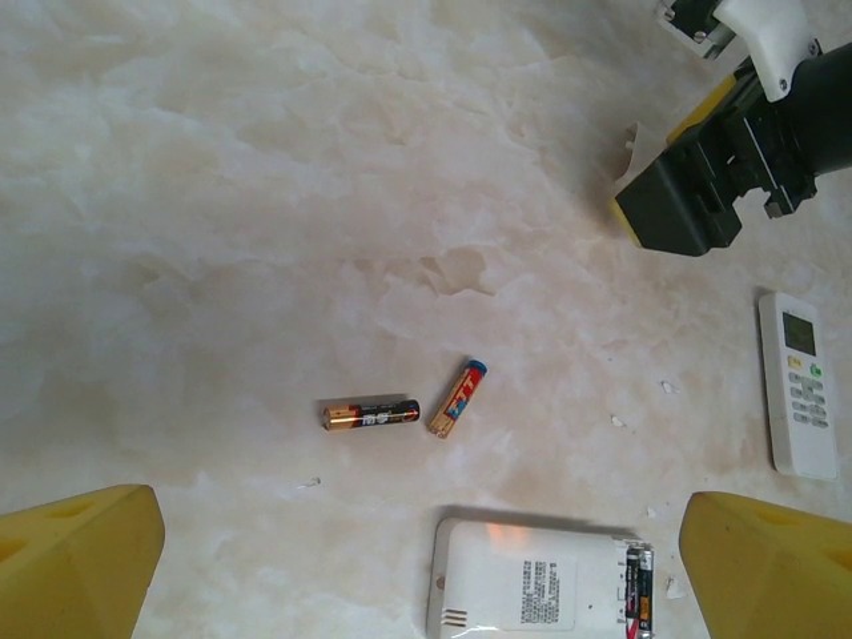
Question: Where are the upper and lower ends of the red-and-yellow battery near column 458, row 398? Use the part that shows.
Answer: column 480, row 362 and column 435, row 435

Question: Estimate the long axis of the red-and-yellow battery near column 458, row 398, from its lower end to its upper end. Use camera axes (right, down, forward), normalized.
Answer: x=0.51, y=-0.73, z=0.44

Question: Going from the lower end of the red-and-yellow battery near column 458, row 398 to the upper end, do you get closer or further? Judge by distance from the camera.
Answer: Further

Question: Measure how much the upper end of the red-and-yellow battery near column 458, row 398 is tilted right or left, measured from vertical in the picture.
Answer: Right by 31 degrees

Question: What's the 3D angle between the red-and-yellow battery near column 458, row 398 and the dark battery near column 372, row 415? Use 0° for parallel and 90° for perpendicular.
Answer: 48 degrees

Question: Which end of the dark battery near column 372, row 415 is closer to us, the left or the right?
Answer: Left

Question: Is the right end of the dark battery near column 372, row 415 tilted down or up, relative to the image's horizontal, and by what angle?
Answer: Up by 6 degrees

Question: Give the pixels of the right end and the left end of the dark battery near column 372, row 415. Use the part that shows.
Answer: column 420, row 410 and column 323, row 420

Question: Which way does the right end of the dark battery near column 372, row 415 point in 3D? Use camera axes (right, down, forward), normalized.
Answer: x=0.89, y=-0.01, z=0.45

